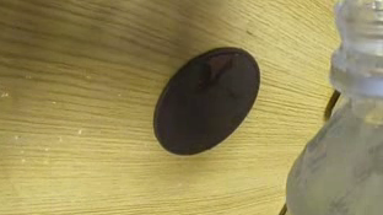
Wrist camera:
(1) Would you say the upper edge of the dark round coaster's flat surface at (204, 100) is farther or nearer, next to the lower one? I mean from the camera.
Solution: nearer
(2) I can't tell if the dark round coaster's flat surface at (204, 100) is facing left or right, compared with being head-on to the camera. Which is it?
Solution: right
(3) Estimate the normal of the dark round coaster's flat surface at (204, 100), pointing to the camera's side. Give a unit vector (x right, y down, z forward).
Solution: [0.55, 0.54, -0.63]
